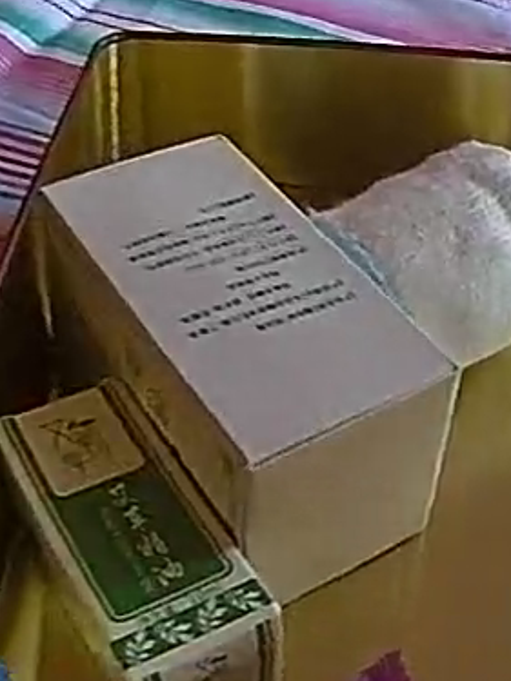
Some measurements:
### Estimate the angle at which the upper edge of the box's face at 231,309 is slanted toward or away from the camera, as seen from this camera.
49 degrees away.

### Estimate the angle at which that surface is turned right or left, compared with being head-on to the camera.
4 degrees right.

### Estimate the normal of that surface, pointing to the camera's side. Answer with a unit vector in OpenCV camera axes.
[0.06, -0.73, -0.68]

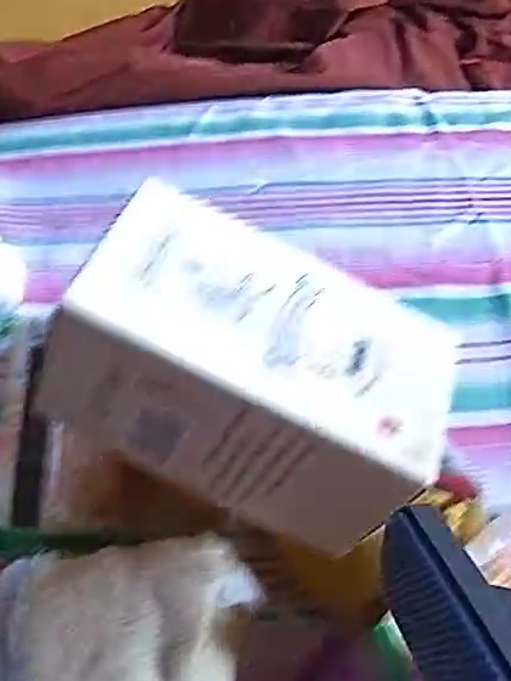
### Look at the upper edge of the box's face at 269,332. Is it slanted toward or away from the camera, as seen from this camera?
Away.

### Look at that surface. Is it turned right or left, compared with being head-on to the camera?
Right.

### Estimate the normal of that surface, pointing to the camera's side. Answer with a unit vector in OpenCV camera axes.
[0.31, -0.55, -0.78]

